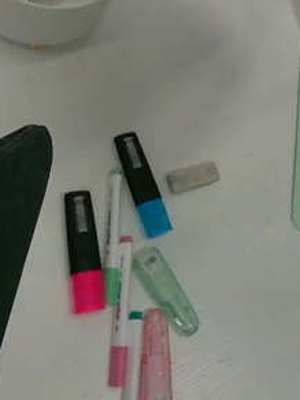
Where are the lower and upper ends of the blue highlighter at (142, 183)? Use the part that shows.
(162, 234) and (121, 134)
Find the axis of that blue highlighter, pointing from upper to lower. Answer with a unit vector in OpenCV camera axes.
x=0.39, y=0.91, z=-0.15
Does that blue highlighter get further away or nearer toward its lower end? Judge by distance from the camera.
Nearer.
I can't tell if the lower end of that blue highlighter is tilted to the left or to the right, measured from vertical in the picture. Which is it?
To the right.
